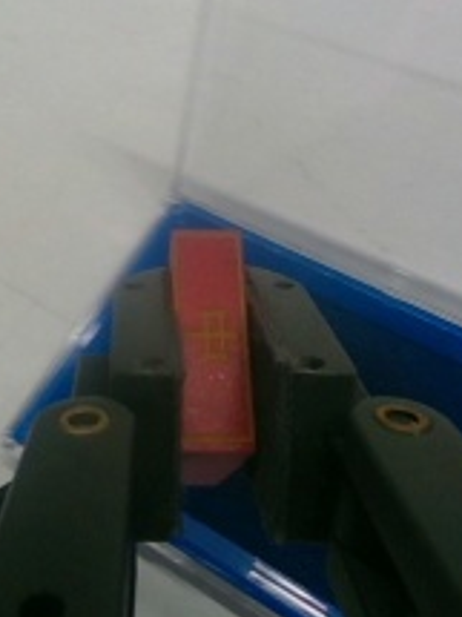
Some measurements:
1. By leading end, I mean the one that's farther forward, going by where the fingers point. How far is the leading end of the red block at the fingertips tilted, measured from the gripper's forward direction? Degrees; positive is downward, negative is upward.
-43
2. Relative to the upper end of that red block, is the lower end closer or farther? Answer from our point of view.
Closer
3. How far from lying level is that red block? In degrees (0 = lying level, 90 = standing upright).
1 degree
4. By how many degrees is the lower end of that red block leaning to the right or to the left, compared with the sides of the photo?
To the right by 4 degrees
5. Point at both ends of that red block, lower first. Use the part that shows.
(223, 483) and (205, 229)
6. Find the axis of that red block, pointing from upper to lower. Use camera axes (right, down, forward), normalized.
x=0.08, y=0.89, z=-0.45
